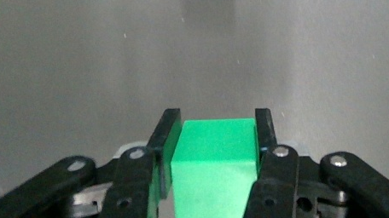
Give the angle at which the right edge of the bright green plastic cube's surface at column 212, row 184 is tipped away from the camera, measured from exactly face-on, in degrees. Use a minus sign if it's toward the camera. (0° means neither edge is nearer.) -7
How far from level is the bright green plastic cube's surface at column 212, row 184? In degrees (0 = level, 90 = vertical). 3 degrees
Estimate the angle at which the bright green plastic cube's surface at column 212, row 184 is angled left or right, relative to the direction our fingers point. 1 degree left
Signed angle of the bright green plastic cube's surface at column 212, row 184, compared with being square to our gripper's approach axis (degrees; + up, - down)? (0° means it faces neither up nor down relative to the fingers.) -5
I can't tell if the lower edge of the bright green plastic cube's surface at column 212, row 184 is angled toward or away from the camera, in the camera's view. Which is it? Away from the camera
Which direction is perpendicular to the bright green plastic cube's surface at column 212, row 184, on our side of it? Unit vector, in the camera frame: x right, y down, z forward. (-0.15, 0.44, -0.89)
